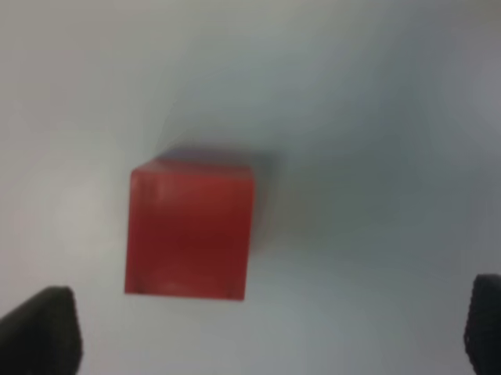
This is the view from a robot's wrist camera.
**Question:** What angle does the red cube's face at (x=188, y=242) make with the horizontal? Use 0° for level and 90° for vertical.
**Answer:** 1 degree

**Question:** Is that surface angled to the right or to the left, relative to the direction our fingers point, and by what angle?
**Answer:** right by 3 degrees

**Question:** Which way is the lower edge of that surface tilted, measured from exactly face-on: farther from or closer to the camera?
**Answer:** farther

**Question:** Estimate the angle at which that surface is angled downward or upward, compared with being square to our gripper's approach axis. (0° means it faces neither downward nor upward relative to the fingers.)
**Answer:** up by 17 degrees

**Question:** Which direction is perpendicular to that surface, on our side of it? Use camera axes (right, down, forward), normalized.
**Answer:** (0.08, 0.10, -0.99)

